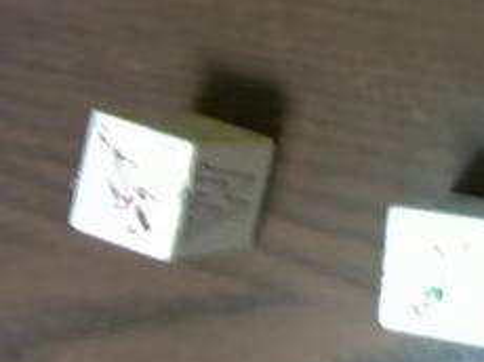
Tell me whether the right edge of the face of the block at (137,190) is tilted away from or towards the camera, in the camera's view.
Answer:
Towards the camera
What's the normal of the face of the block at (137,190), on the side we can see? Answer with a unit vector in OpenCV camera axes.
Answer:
x=-0.63, y=0.07, z=-0.78
